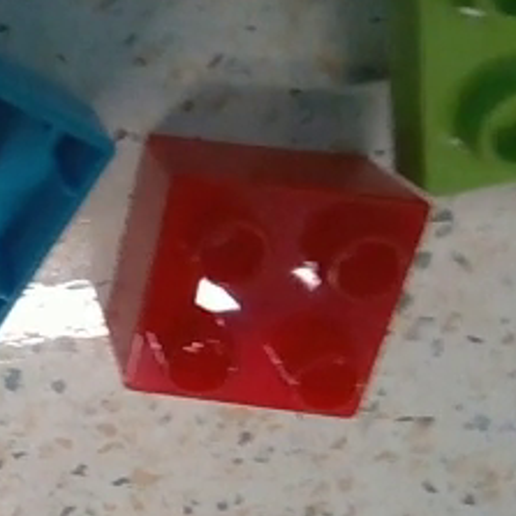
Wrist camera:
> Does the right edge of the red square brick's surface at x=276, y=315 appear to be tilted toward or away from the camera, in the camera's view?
away
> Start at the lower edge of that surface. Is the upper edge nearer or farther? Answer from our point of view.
nearer
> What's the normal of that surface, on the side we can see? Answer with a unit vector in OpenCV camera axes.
x=0.24, y=0.38, z=-0.89
